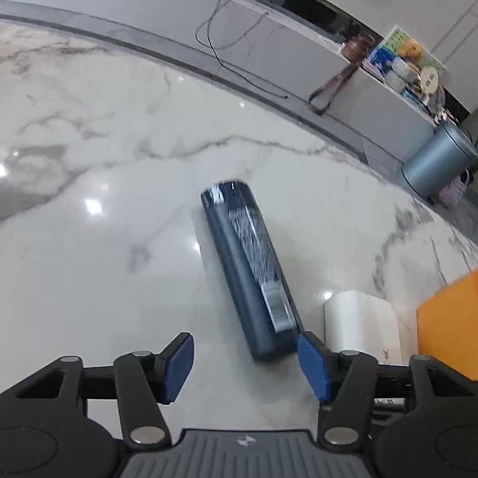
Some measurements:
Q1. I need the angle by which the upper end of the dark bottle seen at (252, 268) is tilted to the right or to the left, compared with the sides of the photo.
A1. 18 degrees left.

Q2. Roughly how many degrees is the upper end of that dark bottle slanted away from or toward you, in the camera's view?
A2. 25 degrees away.

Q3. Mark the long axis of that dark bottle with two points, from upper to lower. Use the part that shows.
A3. (223, 181) and (280, 356)

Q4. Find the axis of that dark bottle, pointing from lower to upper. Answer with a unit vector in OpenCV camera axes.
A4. [-0.27, -0.83, 0.49]

